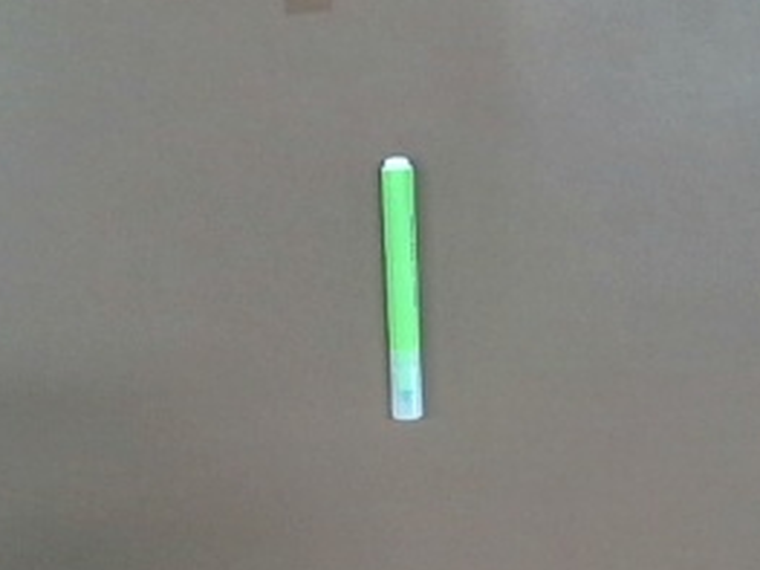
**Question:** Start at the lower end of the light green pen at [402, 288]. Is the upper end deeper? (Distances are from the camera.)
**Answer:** No.

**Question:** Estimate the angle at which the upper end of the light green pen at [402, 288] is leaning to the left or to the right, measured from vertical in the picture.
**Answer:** 3° left.

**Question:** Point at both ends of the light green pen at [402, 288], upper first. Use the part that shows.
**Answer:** [396, 157] and [408, 418]

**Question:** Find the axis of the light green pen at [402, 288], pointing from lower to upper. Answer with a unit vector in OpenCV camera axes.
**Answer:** x=-0.05, y=-0.99, z=-0.14

